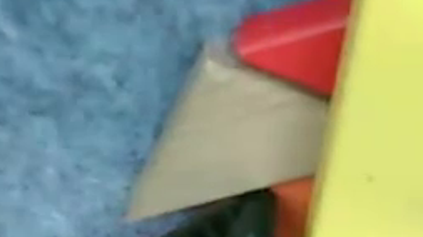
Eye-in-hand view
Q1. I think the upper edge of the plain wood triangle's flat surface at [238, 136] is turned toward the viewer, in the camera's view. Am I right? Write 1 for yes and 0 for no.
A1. 1

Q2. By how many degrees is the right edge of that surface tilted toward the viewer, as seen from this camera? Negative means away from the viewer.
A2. 5

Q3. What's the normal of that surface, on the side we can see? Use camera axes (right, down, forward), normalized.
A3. (-0.10, 0.61, -0.78)

